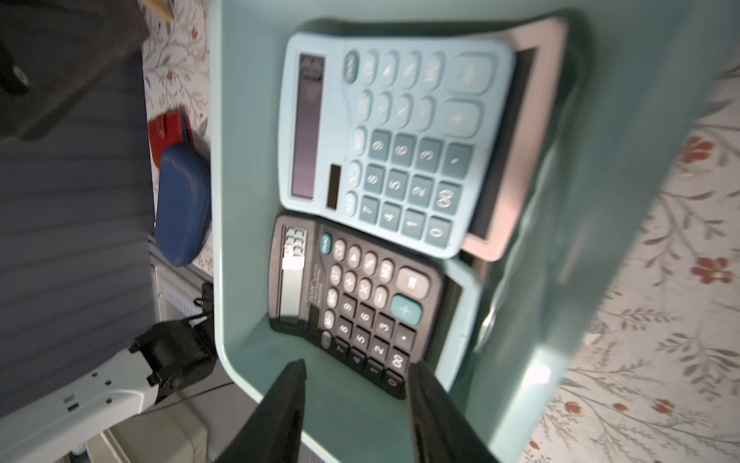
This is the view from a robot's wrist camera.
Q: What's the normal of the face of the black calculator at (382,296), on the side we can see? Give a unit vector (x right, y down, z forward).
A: [-0.45, 0.24, -0.86]
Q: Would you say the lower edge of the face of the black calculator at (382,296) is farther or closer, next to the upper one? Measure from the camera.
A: Farther.
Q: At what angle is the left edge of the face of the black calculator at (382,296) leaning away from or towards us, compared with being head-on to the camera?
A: Away by 27 degrees.
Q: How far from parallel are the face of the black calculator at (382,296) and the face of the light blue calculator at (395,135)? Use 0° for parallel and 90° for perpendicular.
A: 1 degree.
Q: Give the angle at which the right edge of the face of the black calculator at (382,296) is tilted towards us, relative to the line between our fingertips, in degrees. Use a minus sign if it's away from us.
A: 29
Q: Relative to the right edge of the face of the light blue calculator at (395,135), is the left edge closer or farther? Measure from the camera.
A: Farther.
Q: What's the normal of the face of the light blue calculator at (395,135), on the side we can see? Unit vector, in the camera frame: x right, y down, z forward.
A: [-0.44, 0.22, -0.87]
